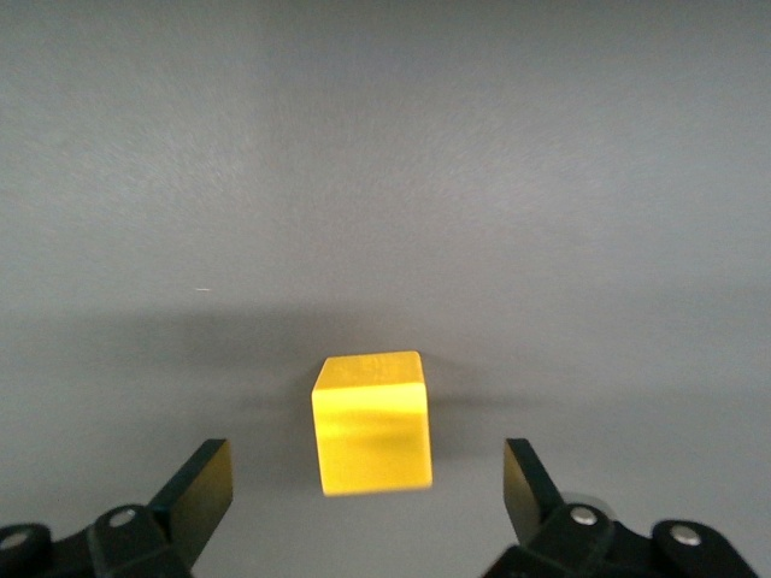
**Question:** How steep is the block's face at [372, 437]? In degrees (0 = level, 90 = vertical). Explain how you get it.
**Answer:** Normal (right, down, forward): [0.02, 0.13, -0.99]
Up: [0.01, 0.14, -0.99]
Result: 1°

